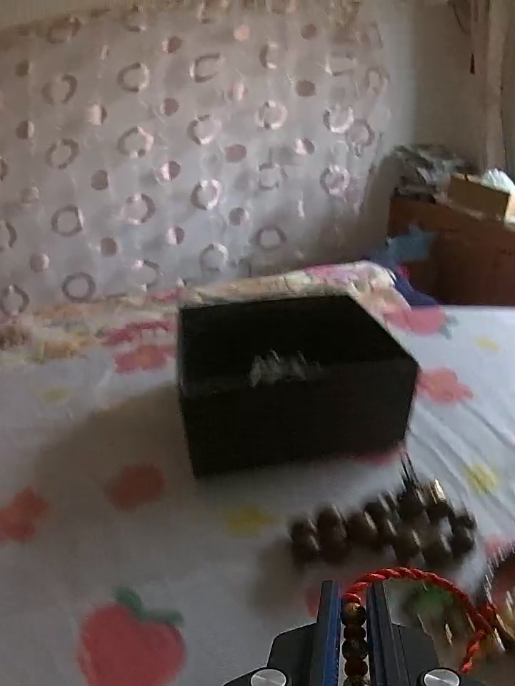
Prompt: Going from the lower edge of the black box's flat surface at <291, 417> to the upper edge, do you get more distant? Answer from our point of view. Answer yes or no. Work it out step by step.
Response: Normal (right, down, forward): (0.17, 0.41, -0.90)
Result: no

